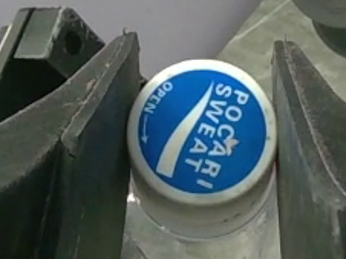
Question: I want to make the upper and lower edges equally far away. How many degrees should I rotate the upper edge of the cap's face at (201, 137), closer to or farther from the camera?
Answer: Turn it 16° closer to the camera.

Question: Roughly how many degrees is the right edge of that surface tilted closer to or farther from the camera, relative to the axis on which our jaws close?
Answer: 2° farther.

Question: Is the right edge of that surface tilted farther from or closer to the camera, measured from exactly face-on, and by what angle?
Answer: 1° closer.

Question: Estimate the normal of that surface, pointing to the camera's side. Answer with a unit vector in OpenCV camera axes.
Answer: x=-0.05, y=-0.28, z=-0.96

